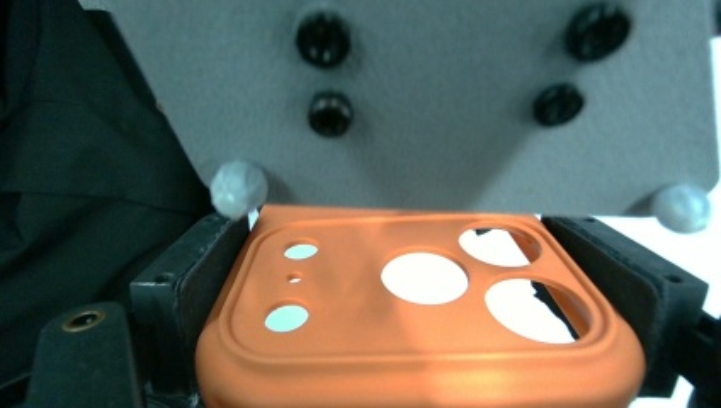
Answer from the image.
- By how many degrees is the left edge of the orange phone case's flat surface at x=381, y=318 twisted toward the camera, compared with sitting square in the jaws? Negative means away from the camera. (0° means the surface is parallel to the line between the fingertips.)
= -2
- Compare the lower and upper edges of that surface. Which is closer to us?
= Lower.
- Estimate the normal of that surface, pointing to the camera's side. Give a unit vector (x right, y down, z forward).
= (-0.03, -0.86, -0.51)
